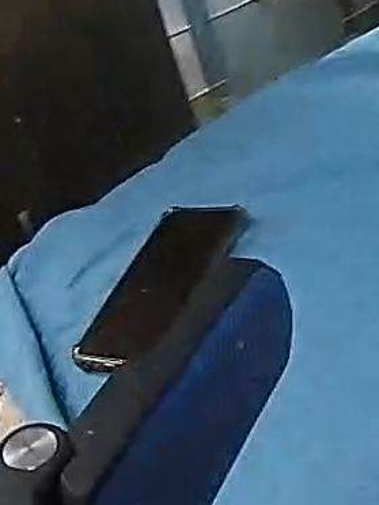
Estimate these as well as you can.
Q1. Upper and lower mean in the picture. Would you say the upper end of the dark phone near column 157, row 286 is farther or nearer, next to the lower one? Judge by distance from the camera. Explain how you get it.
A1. Ends: upper column 228, row 199; lower column 89, row 375
Axis, lower to upper (right, down, forward): [0.56, -0.66, 0.49]
Result: Farther.

